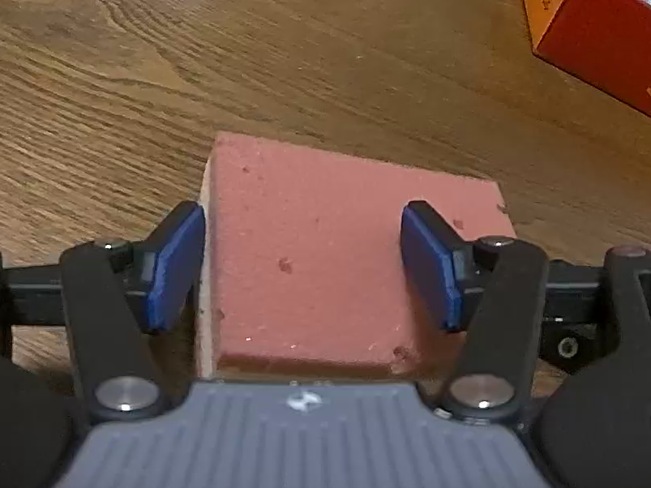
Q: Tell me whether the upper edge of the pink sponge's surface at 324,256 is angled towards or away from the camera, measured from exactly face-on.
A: away
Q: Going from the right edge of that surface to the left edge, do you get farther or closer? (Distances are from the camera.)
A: closer
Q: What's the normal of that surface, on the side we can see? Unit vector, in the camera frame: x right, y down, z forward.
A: (0.28, -0.62, -0.73)
